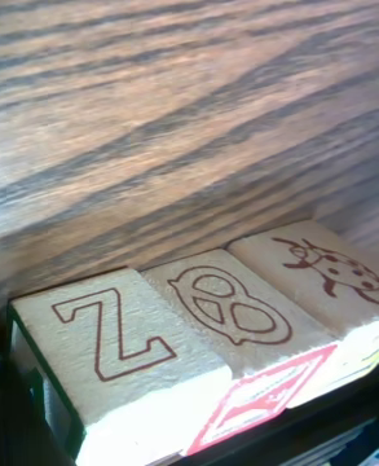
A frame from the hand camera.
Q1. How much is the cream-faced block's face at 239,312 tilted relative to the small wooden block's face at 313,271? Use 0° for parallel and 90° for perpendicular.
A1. 2 degrees.

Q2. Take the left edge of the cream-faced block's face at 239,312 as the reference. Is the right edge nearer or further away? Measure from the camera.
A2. Further away.

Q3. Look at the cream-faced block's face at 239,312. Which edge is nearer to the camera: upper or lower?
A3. Lower.

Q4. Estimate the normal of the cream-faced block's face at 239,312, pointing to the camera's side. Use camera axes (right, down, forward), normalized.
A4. (0.29, -0.78, -0.56)

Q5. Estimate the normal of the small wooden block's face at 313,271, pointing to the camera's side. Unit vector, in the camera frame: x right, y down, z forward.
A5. (0.26, -0.78, -0.57)

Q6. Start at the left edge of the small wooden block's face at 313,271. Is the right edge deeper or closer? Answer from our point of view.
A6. Deeper.

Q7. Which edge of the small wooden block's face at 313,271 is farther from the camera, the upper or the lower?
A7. Upper.

